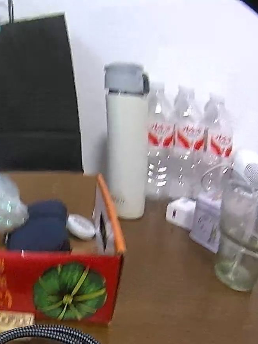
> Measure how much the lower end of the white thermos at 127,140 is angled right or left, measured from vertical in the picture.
1 degree right
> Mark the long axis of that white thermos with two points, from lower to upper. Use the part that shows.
124,219 and 122,62
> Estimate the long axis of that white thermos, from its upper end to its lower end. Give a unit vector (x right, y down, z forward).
(-0.07, 0.97, 0.22)
